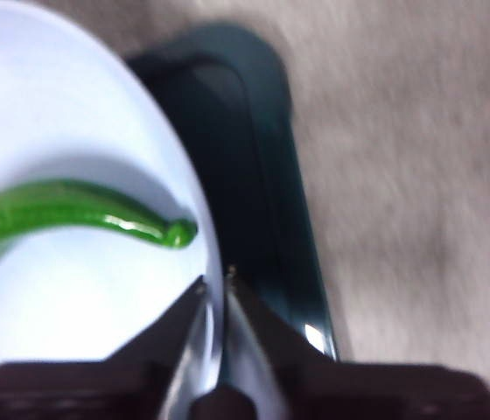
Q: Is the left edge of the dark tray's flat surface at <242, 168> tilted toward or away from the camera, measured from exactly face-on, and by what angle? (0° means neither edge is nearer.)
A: away from the camera by 21 deg
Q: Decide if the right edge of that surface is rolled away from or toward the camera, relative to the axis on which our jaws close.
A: toward the camera
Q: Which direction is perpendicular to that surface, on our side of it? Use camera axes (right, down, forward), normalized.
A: x=-0.36, y=0.15, z=-0.92
